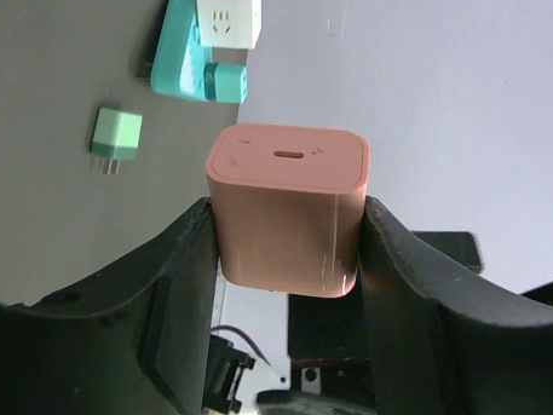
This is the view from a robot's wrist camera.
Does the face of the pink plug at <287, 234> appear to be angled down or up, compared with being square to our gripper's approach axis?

Up

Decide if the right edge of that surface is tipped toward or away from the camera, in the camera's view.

Toward the camera

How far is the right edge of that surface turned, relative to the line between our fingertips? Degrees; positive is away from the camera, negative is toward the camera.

-6

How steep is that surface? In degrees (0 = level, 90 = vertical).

78 deg

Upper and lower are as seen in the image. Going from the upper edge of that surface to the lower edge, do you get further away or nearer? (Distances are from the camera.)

Further away

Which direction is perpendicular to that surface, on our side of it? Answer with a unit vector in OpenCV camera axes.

(-0.14, 0.69, -0.71)

